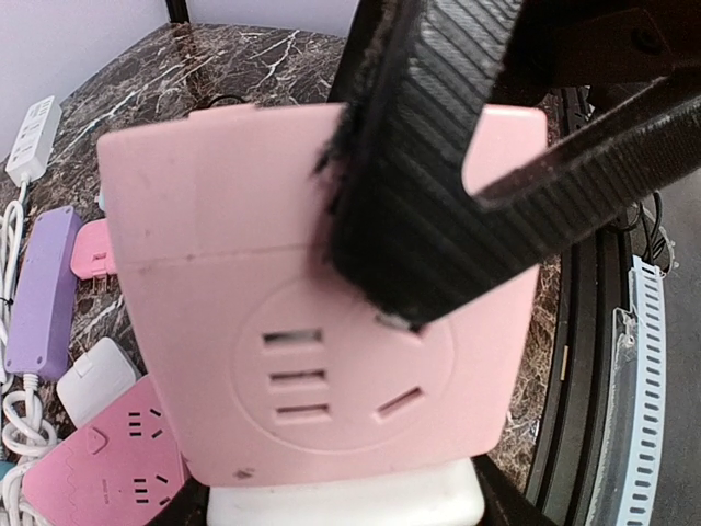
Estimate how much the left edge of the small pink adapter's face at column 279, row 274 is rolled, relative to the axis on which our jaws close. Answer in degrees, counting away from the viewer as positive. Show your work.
Normal (right, down, forward): [0.12, 0.35, -0.93]
Line between the fingertips: [1.00, -0.02, 0.01]
Result: -6
